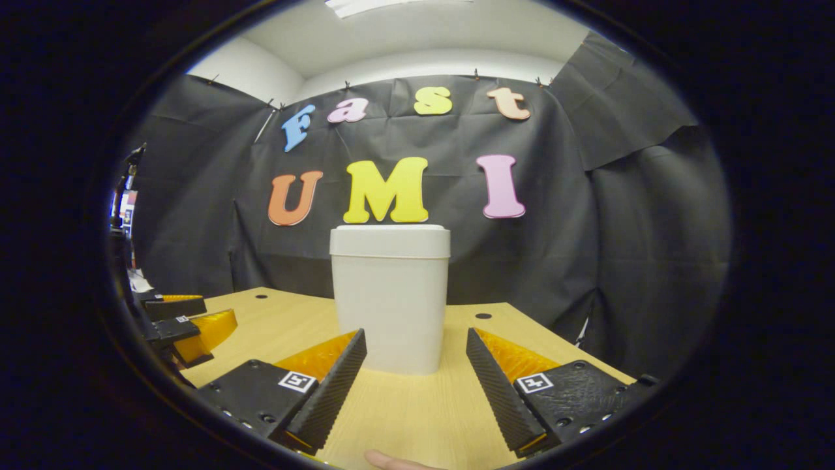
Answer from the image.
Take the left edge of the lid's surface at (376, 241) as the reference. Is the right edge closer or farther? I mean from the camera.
Closer.

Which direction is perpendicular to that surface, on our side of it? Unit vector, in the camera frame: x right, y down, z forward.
x=-0.16, y=-0.02, z=-0.99

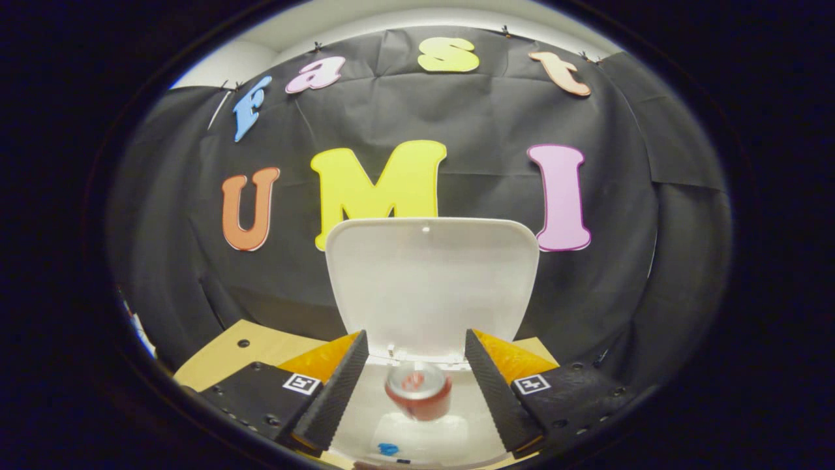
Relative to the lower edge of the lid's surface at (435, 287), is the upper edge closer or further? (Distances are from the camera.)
Closer.

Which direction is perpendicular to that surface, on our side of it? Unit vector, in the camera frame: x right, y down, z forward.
x=-0.13, y=0.29, z=-0.95

